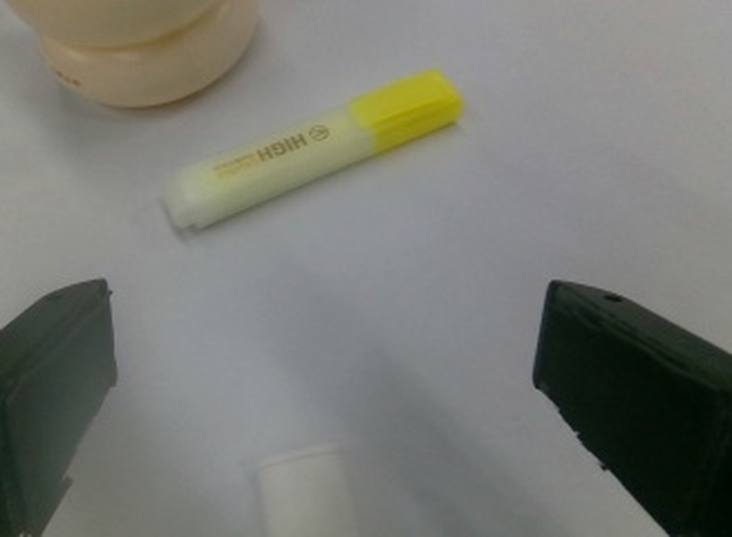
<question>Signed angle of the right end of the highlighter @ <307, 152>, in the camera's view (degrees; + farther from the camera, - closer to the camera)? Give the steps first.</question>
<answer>Ends: right <459, 88>; left <167, 212>
Axis, left to right (right, down, forward): x=0.87, y=-0.41, z=0.26
Result: 16</answer>
